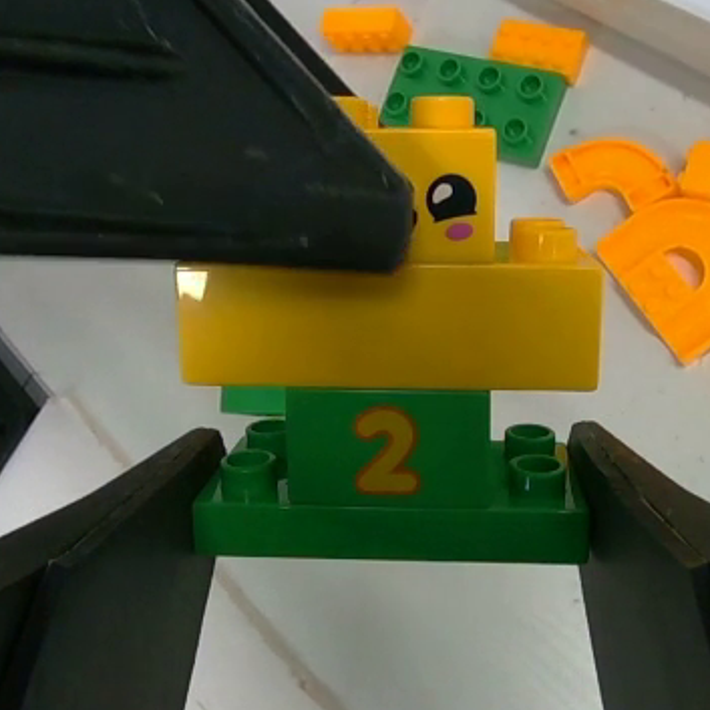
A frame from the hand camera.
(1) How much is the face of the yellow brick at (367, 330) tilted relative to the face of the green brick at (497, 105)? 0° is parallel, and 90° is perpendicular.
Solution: 26°.
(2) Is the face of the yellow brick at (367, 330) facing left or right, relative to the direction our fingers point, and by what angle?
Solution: Left by 5°.
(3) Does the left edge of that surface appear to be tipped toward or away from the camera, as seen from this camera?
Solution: Away from the camera.
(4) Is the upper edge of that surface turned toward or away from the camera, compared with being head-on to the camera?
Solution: Toward the camera.
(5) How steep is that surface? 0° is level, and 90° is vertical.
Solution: 26°.
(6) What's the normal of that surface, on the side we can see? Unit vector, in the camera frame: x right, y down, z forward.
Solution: x=-0.16, y=0.20, z=-0.97
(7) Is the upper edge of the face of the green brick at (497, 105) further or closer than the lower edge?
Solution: Further.
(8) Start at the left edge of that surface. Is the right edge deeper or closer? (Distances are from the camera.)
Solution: Closer.
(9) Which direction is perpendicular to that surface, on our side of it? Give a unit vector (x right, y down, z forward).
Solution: x=-0.45, y=-0.13, z=-0.88
